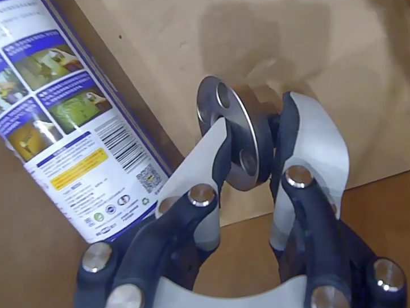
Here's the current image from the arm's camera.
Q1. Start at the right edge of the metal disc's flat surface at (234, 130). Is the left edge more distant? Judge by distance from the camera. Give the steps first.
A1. Normal (right, down, forward): x=-0.86, y=0.26, z=-0.45
Result: yes

